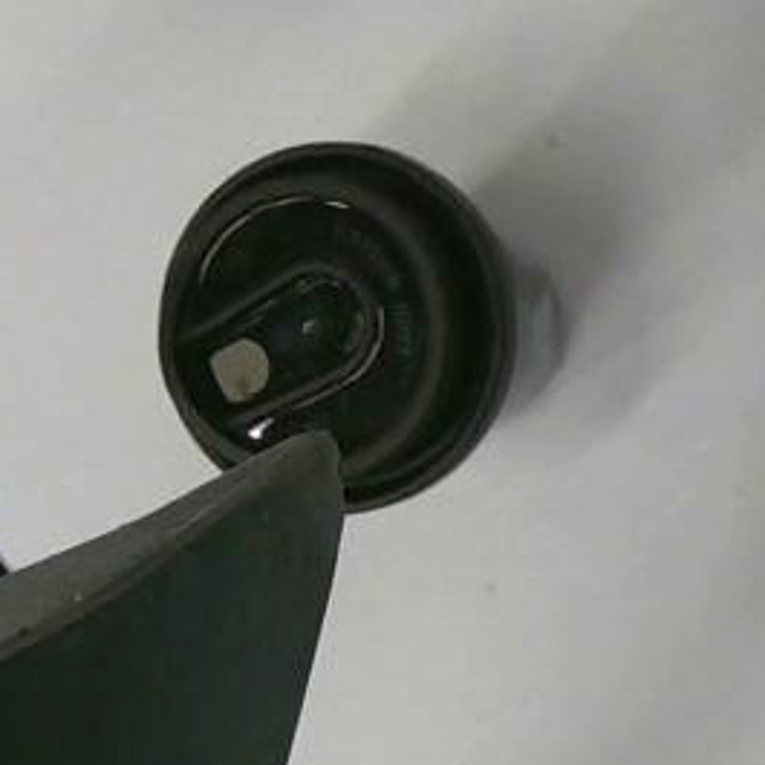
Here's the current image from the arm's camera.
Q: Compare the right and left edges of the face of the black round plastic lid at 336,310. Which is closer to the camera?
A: right
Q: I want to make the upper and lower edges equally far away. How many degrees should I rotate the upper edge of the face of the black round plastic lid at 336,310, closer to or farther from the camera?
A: turn it 1° farther from the camera
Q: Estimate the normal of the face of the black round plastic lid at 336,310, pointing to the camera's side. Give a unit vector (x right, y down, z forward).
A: [-0.44, 0.07, -0.89]
